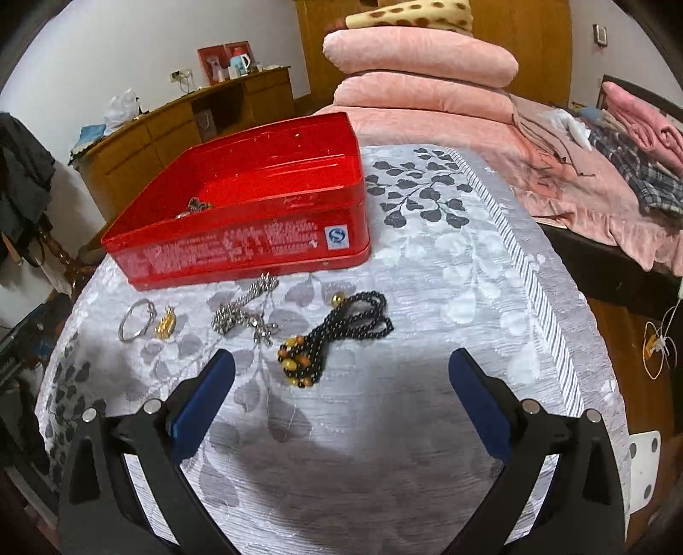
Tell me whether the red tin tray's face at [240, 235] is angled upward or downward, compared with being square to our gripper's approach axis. Down
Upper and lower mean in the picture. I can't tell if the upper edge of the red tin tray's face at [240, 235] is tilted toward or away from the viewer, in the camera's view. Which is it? Toward
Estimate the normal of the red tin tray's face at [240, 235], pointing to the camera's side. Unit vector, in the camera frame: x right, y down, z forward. [0.04, 0.73, -0.68]
